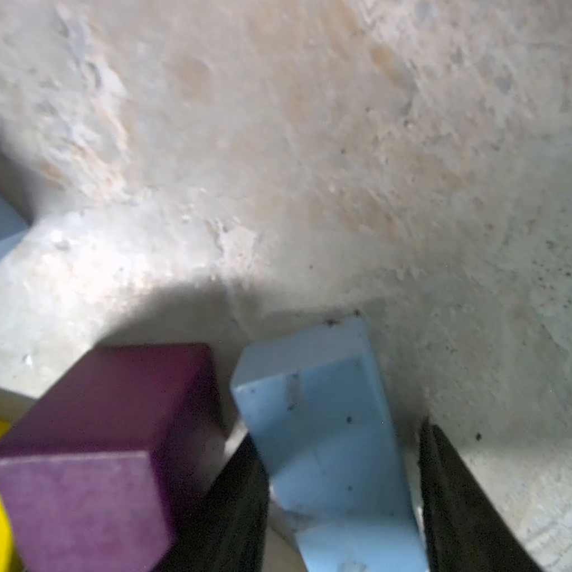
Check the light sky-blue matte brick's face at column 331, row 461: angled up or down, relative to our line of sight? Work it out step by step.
Normal (right, down, forward): (-0.12, 0.39, -0.91)
Result: Down.
